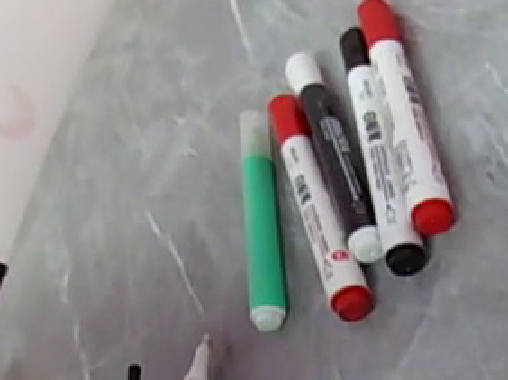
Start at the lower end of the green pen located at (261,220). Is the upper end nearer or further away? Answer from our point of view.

further away

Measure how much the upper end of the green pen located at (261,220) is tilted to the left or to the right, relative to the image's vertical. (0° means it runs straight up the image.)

to the left by 5 degrees

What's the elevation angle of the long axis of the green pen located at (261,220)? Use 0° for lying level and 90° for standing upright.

1 degree

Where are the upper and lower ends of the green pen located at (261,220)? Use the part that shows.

(253,110) and (271,331)

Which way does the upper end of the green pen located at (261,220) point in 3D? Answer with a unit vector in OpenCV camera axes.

x=-0.06, y=-0.75, z=0.66

